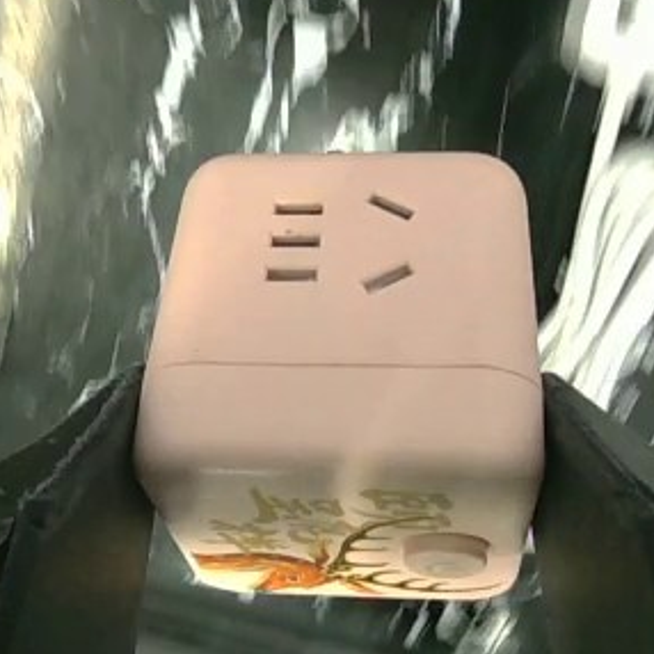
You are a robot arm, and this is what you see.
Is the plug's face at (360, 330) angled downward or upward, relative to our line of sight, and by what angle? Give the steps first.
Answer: Normal (right, down, forward): [-0.08, -0.55, -0.83]
Result: up by 33°
